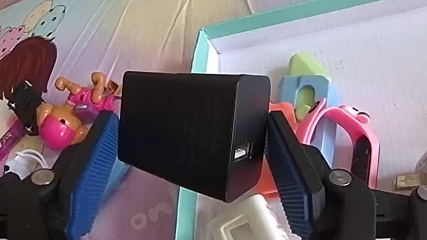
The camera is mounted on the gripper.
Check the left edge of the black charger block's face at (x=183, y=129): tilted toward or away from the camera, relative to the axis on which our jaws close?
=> Away.
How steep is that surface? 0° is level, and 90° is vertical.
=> 29 degrees.
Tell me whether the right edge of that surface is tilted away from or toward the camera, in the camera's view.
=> Toward.
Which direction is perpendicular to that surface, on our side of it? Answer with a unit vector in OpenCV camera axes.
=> [-0.48, 0.06, -0.87]
